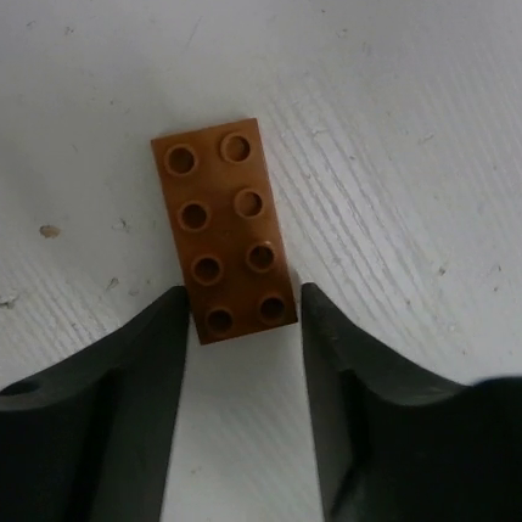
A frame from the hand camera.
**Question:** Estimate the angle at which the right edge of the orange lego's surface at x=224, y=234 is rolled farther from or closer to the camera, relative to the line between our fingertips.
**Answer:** 6 degrees farther from the camera

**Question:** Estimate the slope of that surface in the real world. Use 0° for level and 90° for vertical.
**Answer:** 2 degrees

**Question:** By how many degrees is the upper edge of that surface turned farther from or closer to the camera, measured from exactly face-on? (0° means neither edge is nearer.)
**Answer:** 7 degrees closer to the camera

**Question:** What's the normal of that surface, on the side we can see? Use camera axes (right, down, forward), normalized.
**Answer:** (0.11, 0.18, -0.98)

